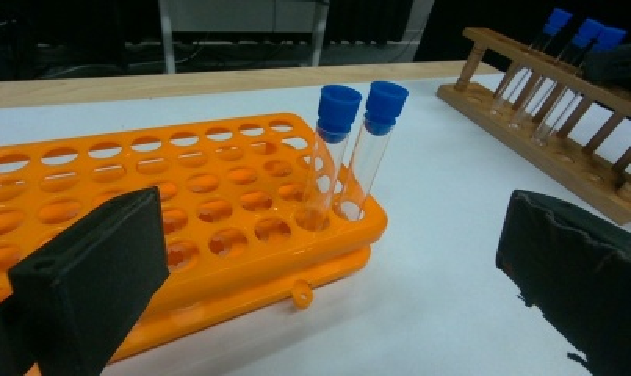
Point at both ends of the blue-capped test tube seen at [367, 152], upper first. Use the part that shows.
[393, 83] and [343, 218]
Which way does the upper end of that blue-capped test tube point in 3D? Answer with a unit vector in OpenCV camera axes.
x=0.19, y=-0.73, z=-0.65
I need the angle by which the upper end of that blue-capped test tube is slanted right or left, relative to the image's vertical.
Right by 20°.
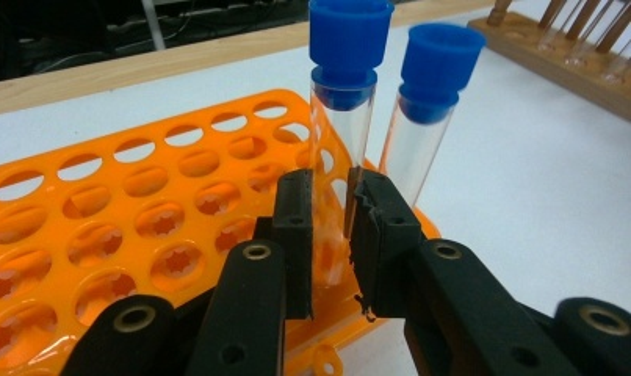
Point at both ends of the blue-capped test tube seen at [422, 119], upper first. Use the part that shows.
[454, 25] and [394, 200]
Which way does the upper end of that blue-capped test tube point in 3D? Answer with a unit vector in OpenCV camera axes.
x=0.03, y=-0.64, z=-0.77
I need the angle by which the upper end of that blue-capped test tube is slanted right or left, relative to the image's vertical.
Right by 19°.
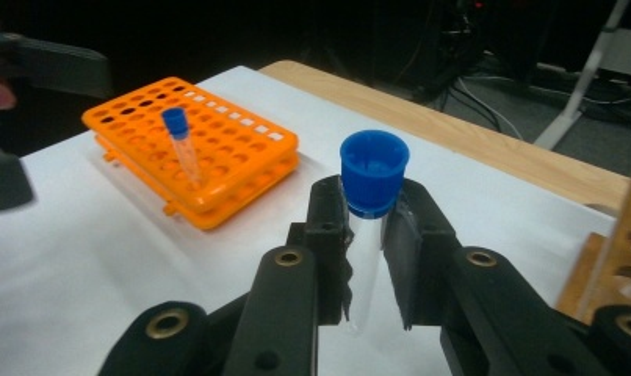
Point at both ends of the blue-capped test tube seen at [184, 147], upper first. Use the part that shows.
[171, 108] and [196, 183]
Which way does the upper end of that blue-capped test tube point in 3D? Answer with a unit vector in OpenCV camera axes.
x=0.02, y=-0.70, z=-0.71
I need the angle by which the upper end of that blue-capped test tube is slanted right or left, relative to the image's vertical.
Left by 18°.
